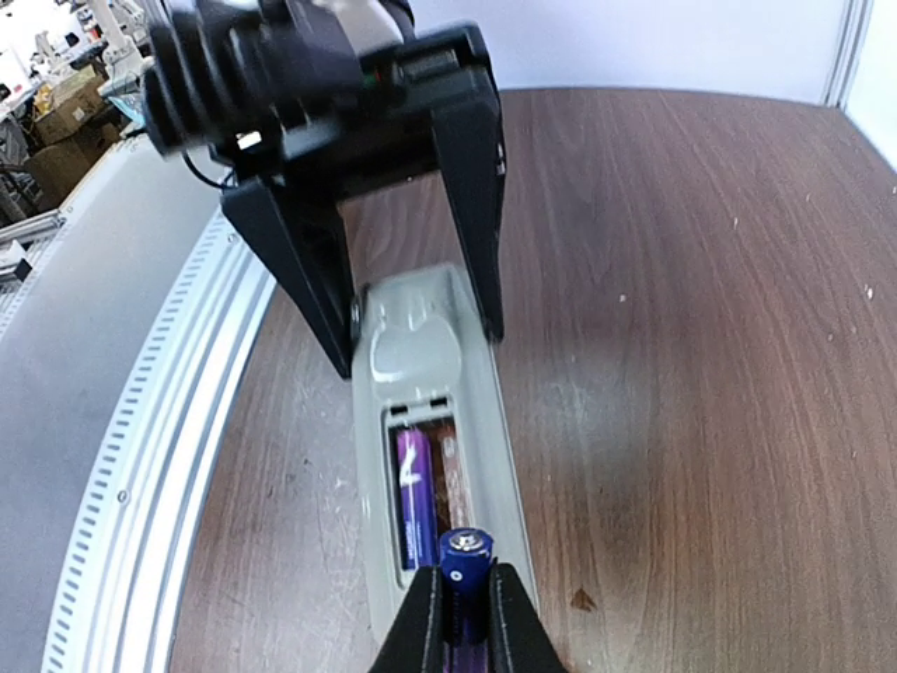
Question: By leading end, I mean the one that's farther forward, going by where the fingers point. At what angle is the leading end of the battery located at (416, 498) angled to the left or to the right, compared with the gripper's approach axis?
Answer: Left by 6°

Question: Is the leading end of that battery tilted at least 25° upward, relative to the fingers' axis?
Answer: Yep

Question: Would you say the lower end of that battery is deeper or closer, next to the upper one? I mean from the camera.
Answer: Closer

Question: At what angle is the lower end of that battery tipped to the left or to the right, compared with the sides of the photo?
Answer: Right by 5°

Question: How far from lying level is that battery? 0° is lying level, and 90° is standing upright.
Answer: 5°

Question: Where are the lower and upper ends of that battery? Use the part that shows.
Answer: (422, 568) and (411, 429)

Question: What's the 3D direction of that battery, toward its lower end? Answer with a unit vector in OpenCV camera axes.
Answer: [0.09, 0.84, -0.53]

